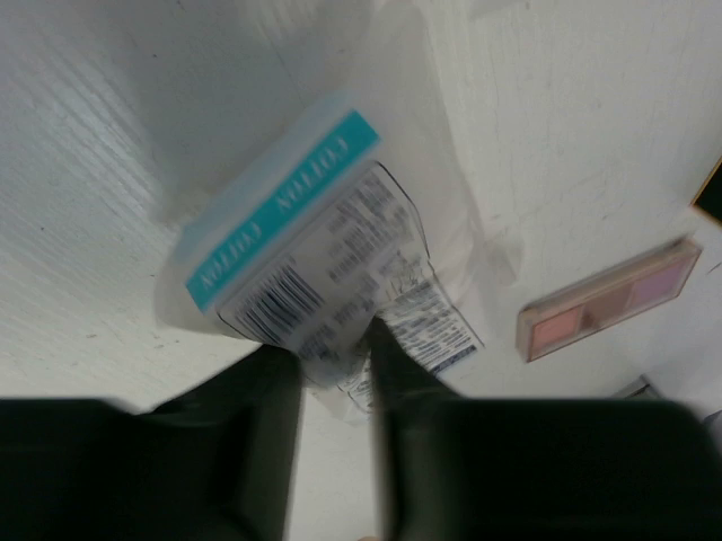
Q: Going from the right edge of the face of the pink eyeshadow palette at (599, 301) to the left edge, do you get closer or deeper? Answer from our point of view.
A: closer
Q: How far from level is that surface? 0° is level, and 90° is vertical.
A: 3°
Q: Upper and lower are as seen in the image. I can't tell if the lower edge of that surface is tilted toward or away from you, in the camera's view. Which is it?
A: away
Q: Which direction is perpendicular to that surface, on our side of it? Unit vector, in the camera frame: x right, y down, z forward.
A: [0.29, 0.65, -0.70]
